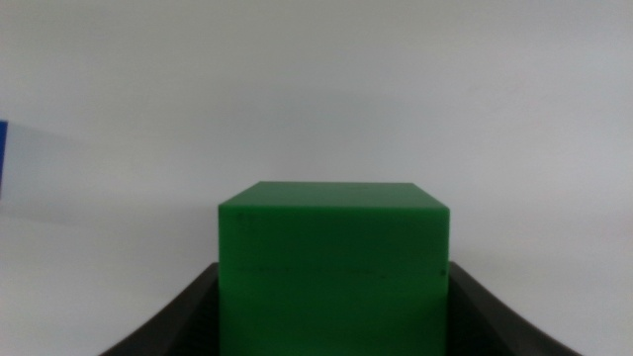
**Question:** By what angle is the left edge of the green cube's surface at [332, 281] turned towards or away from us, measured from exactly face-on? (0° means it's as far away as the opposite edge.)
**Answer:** 2 degrees towards us

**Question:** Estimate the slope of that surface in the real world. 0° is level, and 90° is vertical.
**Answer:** 10 degrees

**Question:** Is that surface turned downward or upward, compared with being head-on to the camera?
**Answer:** Downward

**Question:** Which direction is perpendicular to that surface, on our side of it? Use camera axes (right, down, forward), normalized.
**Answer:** [0.01, 0.13, -0.99]

